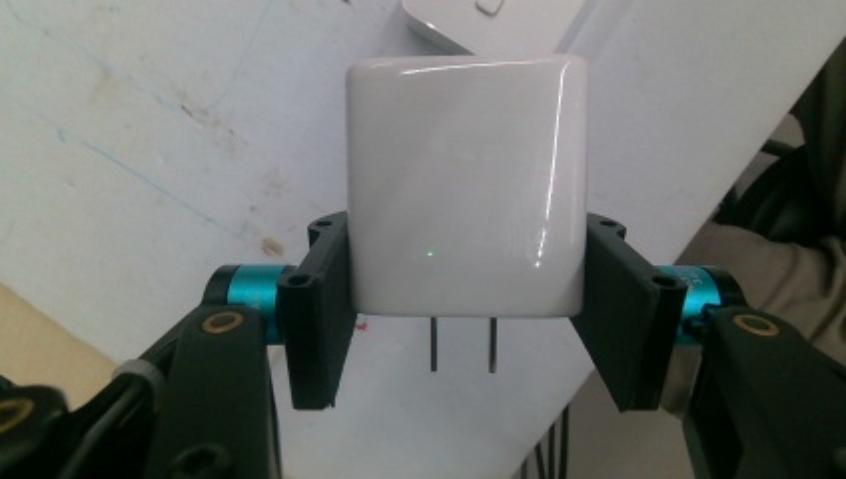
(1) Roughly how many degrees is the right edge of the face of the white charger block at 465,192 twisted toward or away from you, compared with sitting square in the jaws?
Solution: Toward by 3°
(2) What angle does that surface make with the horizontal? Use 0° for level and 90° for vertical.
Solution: 3°
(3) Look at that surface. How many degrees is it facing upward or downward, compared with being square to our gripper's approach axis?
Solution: Up by 11°
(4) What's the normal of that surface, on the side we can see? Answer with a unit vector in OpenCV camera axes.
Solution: (-0.06, 0.12, -0.99)
